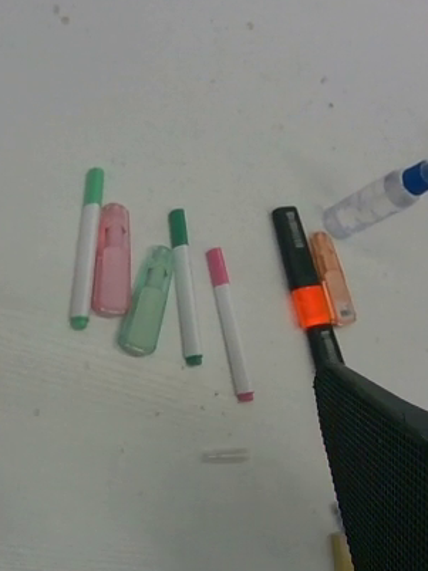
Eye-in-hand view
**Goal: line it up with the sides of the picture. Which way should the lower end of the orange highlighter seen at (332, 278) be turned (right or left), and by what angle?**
turn it 18 degrees left

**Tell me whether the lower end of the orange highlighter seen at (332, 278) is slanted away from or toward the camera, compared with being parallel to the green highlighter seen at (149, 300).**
away

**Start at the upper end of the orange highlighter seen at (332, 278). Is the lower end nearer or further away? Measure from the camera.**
nearer

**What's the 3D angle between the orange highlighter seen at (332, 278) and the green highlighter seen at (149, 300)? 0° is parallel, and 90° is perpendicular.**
29 degrees

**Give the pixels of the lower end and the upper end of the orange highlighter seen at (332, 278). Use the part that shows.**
(347, 324) and (317, 232)

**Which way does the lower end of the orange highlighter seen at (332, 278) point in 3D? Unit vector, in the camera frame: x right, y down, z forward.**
x=0.26, y=0.94, z=-0.24

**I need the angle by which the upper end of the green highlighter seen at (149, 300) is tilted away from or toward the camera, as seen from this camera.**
23 degrees away

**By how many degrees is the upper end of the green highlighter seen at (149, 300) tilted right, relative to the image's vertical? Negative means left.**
16

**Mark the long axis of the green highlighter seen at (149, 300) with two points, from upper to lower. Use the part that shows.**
(164, 246) and (133, 354)

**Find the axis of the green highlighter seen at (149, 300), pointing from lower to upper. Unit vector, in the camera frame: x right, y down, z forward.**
x=0.20, y=-0.87, z=0.44

